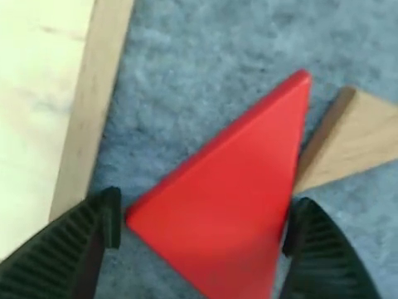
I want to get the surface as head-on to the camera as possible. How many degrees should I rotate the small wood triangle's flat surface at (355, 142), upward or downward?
Turn it 23 degrees upward.

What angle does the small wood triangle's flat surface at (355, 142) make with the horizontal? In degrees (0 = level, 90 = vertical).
3 degrees.

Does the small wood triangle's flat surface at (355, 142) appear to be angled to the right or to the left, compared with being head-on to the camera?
To the right.

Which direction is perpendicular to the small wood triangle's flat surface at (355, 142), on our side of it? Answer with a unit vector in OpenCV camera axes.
(0.07, 0.38, -0.92)

